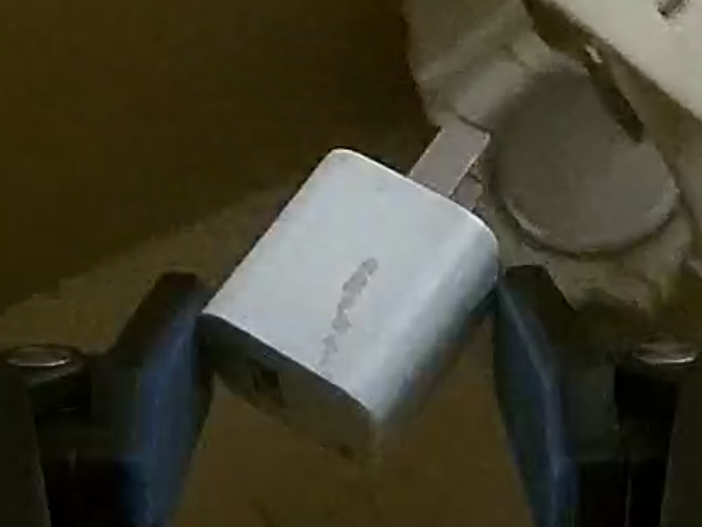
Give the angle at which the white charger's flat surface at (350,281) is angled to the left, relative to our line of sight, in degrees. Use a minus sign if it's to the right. 5
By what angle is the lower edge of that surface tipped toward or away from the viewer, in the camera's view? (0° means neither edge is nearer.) toward by 27 deg
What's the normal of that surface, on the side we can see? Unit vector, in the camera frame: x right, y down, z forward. [-0.08, -0.46, -0.88]
